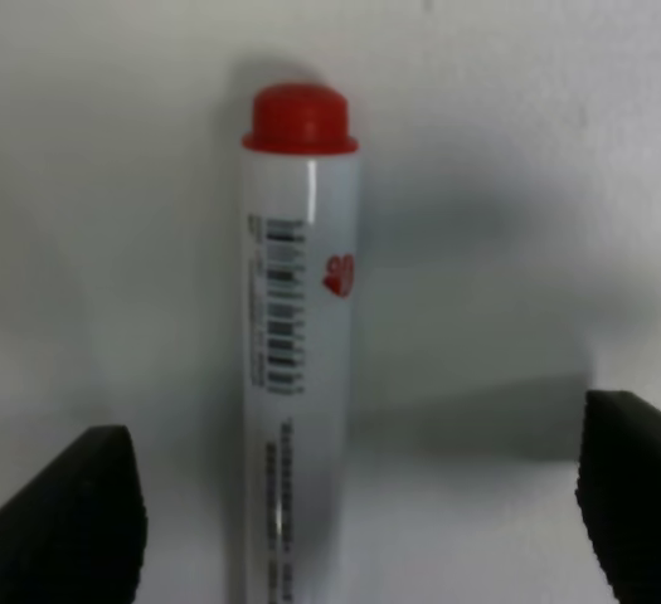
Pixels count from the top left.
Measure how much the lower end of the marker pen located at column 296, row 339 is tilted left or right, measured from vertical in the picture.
0 degrees
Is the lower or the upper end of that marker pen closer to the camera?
upper
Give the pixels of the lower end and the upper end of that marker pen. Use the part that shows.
column 293, row 603 and column 298, row 84
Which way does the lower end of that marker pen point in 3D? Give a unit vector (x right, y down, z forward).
(-0.02, 0.94, 0.35)
